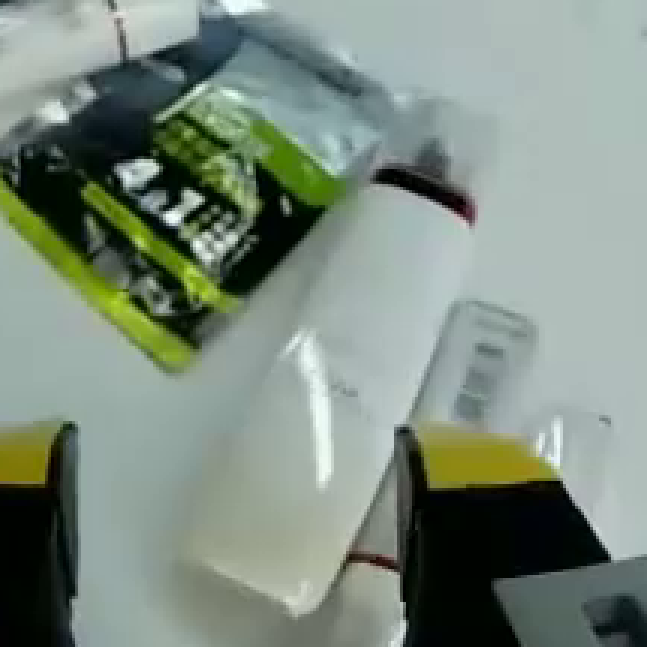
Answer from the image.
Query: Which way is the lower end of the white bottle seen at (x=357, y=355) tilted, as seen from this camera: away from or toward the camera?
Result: toward
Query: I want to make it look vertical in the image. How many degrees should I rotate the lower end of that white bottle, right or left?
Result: turn it right by 24°
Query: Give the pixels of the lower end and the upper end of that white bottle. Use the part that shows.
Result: (x=238, y=591) and (x=455, y=107)
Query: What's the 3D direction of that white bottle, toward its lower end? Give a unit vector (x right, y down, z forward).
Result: x=-0.38, y=0.80, z=-0.47
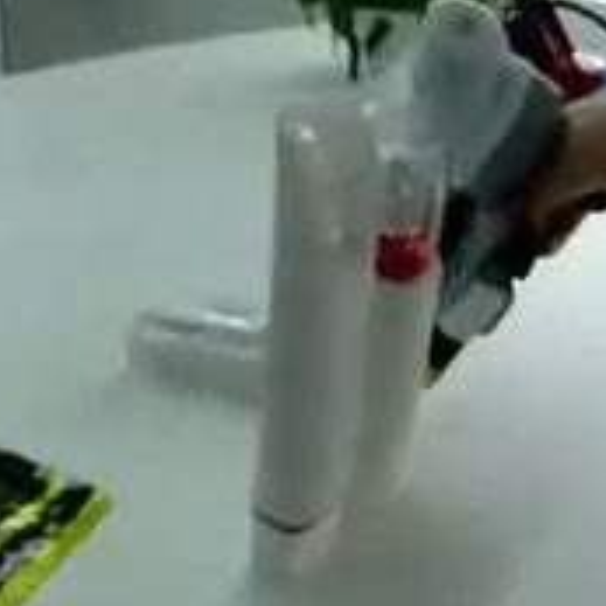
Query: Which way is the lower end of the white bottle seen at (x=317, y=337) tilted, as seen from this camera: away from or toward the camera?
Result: away
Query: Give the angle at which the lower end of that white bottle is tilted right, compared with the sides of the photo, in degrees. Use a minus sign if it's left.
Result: -6
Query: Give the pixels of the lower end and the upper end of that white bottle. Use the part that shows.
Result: (x=285, y=578) and (x=332, y=94)
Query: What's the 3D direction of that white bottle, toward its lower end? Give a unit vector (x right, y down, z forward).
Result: x=-0.07, y=0.90, z=0.43
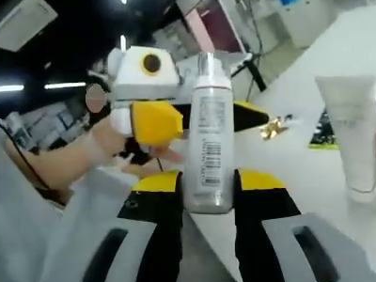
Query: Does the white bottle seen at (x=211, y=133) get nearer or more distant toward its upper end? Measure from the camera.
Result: more distant
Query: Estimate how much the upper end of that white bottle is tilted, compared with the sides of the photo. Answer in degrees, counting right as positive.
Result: 2
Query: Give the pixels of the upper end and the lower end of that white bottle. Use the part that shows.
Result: (x=213, y=52) and (x=208, y=214)
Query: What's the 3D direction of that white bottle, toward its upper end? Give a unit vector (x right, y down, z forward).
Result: x=0.08, y=-0.95, z=0.30
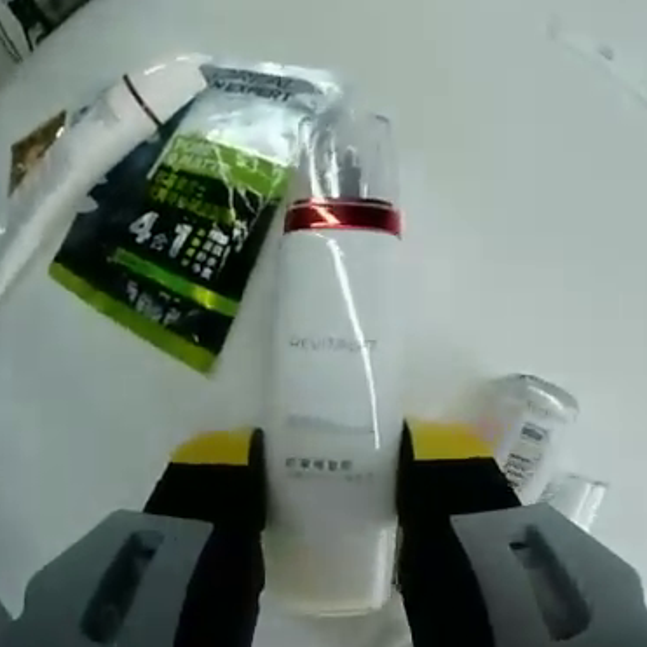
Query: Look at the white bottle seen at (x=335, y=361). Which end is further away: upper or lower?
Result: upper
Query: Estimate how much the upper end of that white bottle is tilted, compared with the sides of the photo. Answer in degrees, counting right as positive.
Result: 1
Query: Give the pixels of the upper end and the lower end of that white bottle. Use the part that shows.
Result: (x=338, y=102) and (x=331, y=615)
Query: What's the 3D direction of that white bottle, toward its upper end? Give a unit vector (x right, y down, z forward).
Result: x=0.02, y=-0.97, z=0.23
